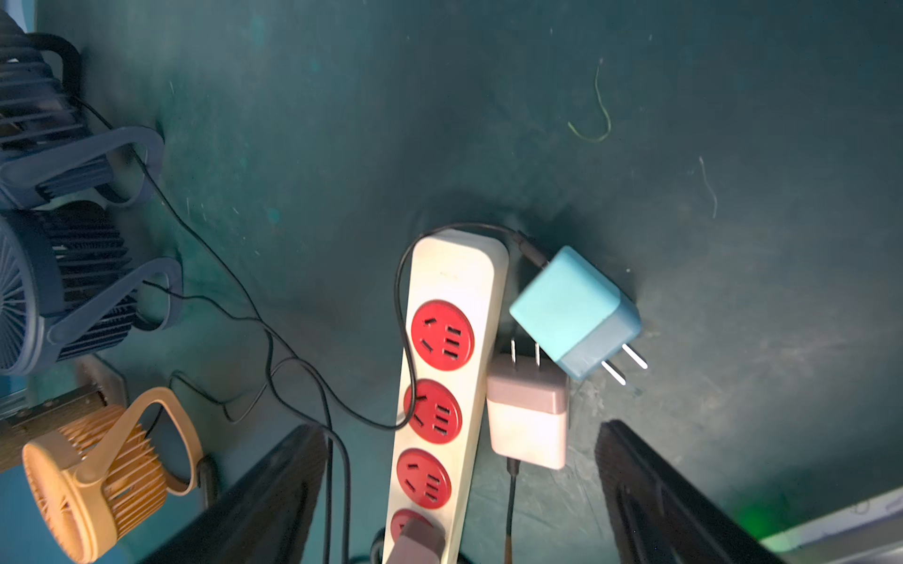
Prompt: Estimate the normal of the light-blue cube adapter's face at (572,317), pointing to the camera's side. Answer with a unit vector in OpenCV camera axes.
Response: x=-0.39, y=0.22, z=-0.89

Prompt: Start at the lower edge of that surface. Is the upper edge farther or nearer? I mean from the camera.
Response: Nearer.

